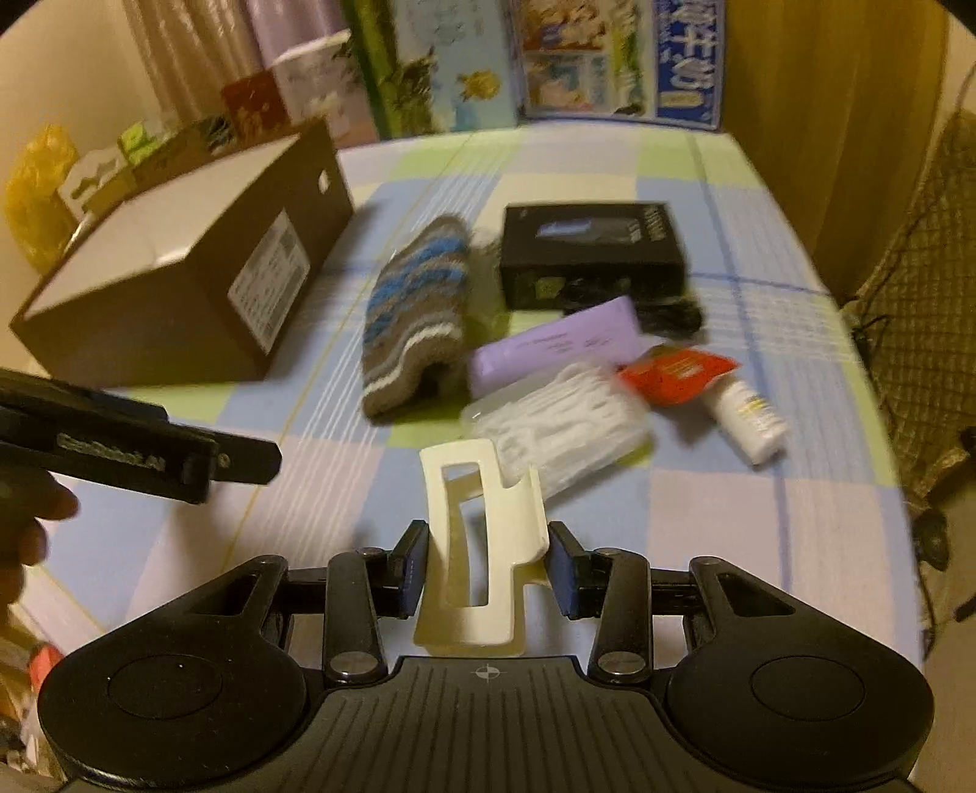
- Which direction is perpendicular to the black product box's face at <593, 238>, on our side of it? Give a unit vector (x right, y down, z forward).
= [-0.15, -0.56, -0.81]
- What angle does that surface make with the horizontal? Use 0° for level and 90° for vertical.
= 4°
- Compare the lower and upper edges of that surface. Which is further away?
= the upper edge
